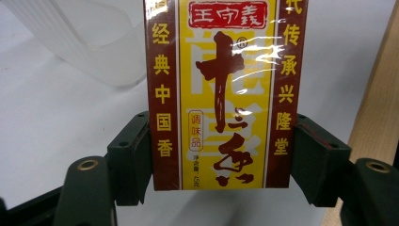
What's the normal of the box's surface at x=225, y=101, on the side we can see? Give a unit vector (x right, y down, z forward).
(0.01, 0.20, -0.98)
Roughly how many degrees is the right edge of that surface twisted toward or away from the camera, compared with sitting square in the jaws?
0°.
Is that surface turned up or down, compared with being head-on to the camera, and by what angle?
Down by 9°.
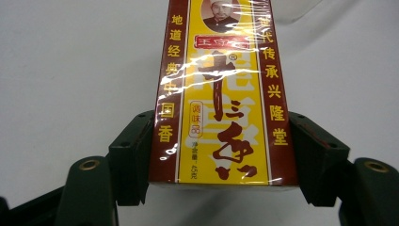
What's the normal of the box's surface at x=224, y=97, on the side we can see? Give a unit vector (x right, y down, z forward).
(0.02, -0.36, -0.93)
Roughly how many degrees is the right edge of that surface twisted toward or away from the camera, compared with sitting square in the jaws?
Away by 1°.
